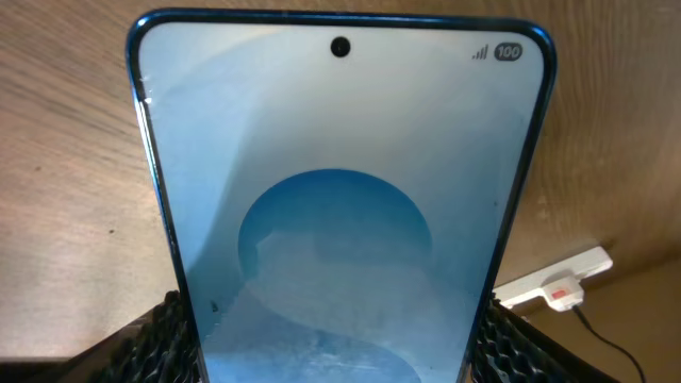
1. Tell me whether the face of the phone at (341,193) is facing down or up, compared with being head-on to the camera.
down
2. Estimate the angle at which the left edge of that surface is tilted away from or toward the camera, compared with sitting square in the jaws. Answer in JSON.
{"direction": "away", "degrees": 1}
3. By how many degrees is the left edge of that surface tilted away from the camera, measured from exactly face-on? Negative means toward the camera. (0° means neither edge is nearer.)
1
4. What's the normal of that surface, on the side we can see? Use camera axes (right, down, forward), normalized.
x=-0.03, y=0.42, z=-0.91
